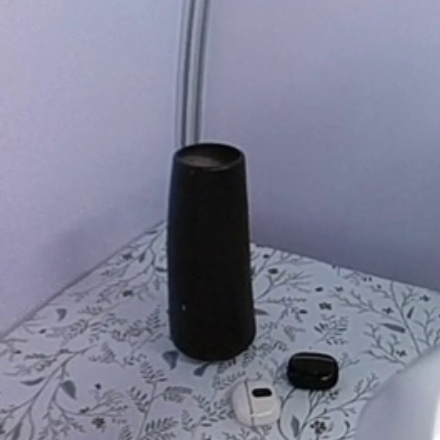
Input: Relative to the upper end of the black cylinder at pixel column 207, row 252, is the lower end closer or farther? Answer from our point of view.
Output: Farther
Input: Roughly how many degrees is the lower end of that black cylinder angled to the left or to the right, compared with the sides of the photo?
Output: 0 degrees
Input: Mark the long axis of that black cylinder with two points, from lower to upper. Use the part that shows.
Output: column 210, row 361 and column 211, row 143
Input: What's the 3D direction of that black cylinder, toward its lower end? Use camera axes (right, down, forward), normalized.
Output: x=-0.03, y=0.92, z=0.39
